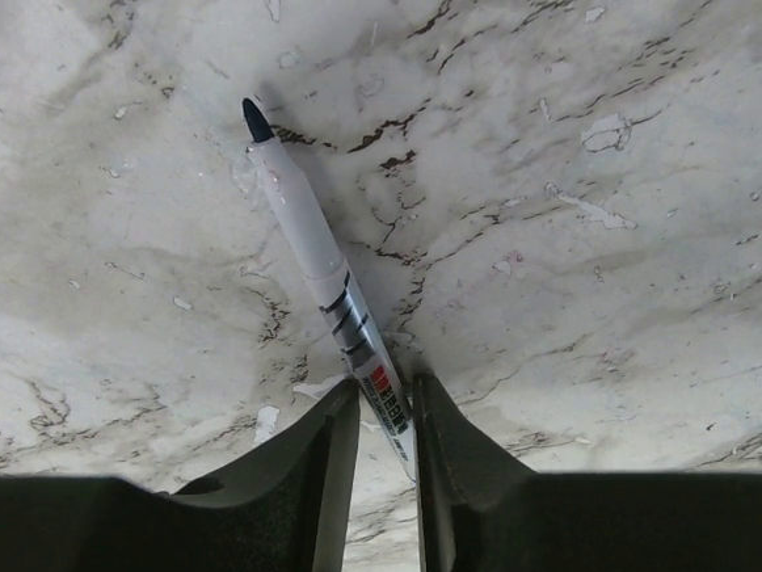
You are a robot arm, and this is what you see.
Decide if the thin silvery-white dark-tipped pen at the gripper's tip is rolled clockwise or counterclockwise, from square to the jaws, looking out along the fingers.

Counterclockwise

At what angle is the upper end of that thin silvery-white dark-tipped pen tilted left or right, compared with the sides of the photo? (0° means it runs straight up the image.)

Left by 25°

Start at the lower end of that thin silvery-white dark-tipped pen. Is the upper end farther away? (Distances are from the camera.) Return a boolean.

False

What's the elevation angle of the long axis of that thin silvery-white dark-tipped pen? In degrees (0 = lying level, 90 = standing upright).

2°

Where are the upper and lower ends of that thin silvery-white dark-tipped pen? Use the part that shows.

(244, 99) and (424, 477)

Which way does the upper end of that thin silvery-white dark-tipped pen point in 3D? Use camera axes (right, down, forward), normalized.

(-0.28, -0.72, -0.63)

